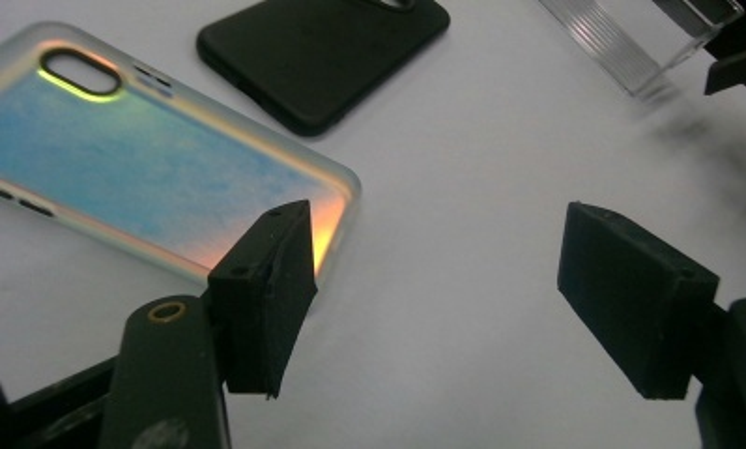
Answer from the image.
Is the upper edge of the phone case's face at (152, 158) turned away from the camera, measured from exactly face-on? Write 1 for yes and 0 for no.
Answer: 1
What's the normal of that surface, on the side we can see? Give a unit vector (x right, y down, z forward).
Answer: (0.33, -0.46, -0.82)
